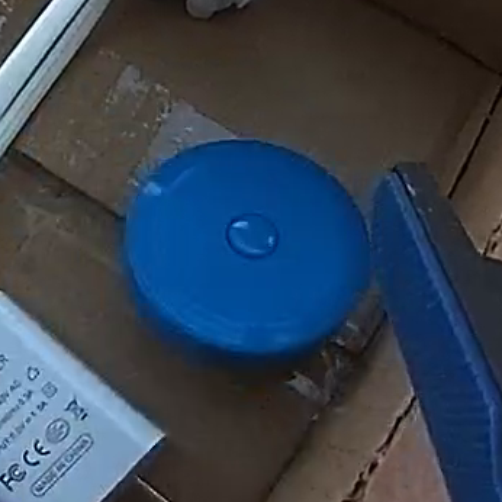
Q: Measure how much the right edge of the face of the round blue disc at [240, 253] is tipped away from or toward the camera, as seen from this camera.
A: Away from the camera by 1 degree
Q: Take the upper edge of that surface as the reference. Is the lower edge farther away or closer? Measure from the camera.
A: Closer
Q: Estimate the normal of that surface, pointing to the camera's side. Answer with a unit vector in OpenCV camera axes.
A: [0.03, -0.15, -0.99]
